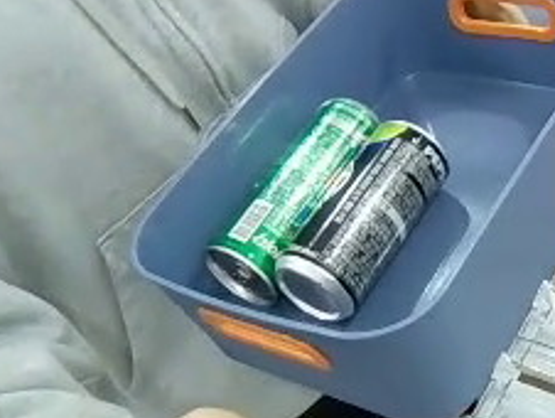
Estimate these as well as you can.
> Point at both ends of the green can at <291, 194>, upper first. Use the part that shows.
<360, 103> and <223, 287>
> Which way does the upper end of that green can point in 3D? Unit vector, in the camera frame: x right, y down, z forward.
x=0.55, y=-0.75, z=0.37
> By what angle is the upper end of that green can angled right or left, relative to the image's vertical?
37° right
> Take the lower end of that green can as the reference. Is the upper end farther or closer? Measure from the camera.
farther
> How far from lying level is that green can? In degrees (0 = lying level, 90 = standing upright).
0°
